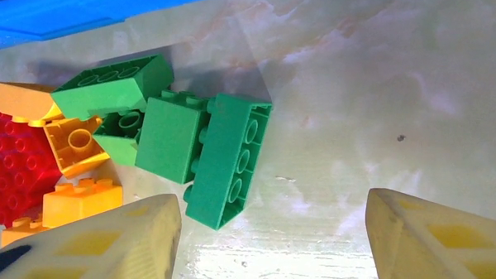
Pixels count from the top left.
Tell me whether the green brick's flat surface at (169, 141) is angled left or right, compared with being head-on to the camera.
left

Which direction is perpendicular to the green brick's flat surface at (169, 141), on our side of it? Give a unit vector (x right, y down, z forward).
x=-0.37, y=0.11, z=-0.92

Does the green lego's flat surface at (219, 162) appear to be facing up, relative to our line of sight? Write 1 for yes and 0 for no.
0

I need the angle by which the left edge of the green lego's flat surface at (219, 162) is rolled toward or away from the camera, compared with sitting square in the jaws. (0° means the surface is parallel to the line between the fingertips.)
away by 18°

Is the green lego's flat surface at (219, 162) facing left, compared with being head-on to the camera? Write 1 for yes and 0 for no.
1

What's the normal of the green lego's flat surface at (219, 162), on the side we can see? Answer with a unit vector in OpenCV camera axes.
x=-0.38, y=0.10, z=-0.92

